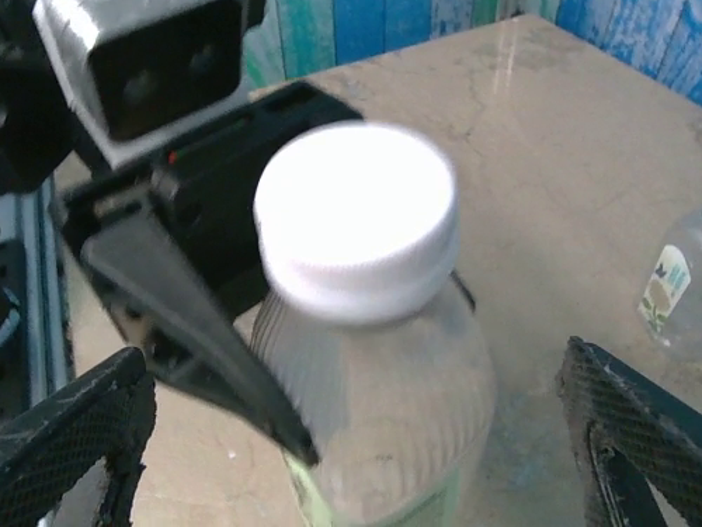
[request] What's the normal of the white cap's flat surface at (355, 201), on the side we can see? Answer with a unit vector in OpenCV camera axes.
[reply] [-0.06, -0.61, -0.79]
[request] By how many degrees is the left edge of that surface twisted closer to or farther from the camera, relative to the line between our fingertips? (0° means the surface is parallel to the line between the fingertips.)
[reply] 2 deg farther from the camera
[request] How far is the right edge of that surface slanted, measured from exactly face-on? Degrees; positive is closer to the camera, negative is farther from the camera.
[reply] 4
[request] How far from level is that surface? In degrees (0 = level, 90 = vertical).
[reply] 3 deg
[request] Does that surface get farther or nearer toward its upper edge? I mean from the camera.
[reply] farther
